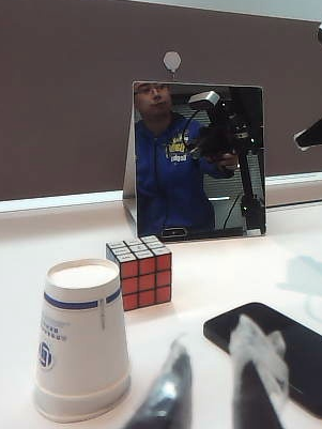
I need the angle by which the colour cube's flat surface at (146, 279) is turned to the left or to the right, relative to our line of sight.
To the right by 21 deg.
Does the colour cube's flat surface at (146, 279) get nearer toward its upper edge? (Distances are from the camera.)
Yes.
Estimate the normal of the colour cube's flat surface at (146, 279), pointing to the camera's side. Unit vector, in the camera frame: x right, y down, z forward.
x=0.35, y=0.29, z=-0.89
